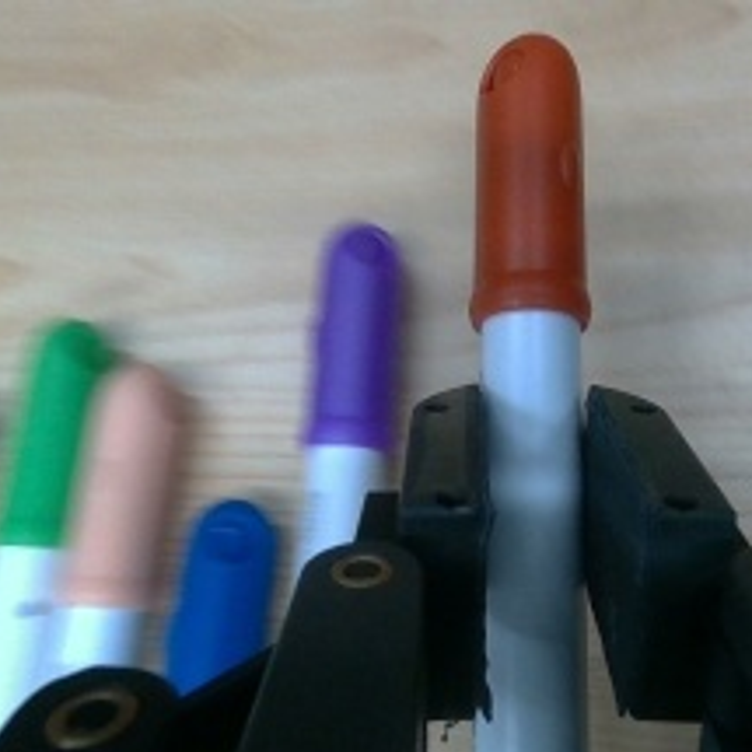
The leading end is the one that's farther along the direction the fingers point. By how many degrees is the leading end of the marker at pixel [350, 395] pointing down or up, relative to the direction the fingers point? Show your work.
Ends: upper [374, 225]; lower [328, 564]
Axis, lower to upper (right, down, forward): [0.13, -0.95, 0.27]
Fingers: [0.10, -0.25, 0.96]
Result: 59 deg up.
